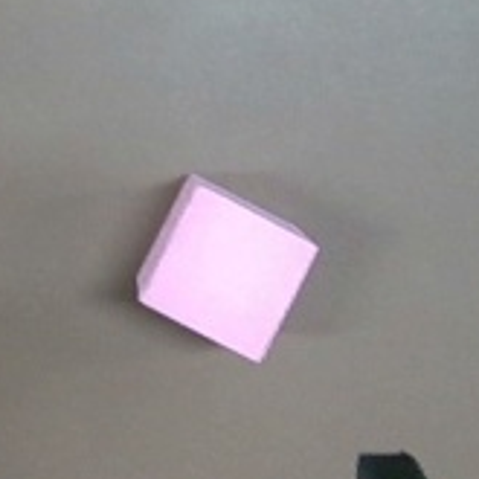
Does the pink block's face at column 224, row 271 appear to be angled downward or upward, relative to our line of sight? down
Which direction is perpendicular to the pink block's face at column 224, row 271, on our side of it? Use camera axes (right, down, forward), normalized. [0.09, 0.17, -0.98]
